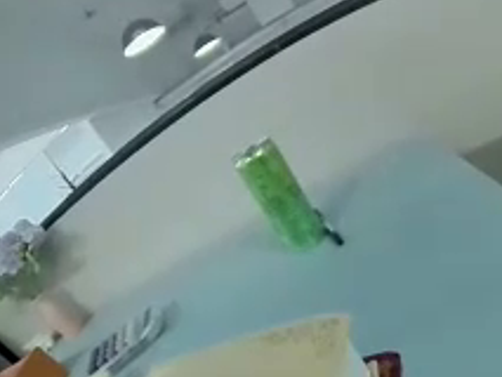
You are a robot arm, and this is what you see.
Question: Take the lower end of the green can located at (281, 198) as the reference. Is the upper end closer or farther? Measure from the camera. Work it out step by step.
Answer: Ends: upper (247, 148); lower (312, 247)
Axis, lower to upper (right, down, forward): [-0.56, -0.80, -0.21]
Result: closer

